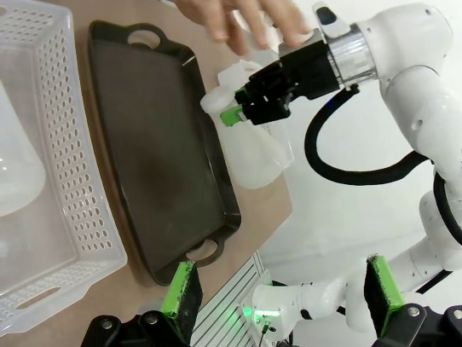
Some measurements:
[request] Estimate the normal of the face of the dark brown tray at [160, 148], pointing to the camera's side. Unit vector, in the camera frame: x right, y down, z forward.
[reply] (0.85, -0.24, -0.47)
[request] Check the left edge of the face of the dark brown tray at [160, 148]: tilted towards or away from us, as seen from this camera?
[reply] towards
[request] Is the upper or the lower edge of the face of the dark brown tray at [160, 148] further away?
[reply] upper
